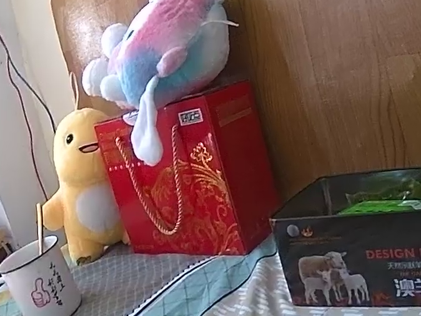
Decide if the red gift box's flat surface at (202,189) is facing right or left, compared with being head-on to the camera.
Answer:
Left
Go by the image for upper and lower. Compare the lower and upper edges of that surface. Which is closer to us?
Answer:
Upper
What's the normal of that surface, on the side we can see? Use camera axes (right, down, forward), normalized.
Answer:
(-0.57, 0.29, -0.77)
